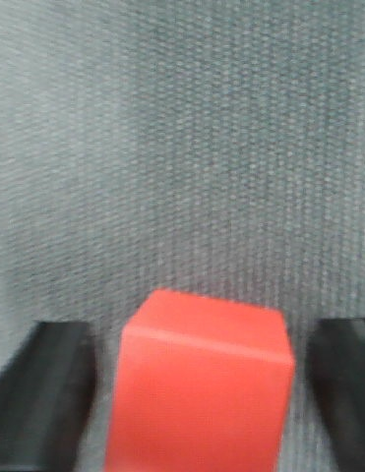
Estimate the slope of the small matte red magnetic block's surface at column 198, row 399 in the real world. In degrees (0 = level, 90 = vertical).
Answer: 2 deg
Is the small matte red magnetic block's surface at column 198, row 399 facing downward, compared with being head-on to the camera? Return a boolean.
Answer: true
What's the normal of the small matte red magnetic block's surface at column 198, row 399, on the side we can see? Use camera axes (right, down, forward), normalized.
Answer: x=-0.14, y=0.10, z=-0.99
